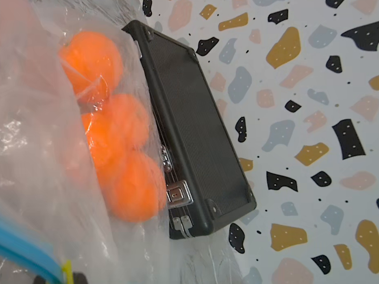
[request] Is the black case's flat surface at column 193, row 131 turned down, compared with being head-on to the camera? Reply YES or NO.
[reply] NO
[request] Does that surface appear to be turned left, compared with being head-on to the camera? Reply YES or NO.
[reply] NO
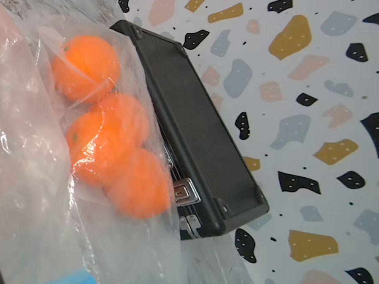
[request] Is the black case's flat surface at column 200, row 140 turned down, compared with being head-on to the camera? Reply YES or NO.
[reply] NO
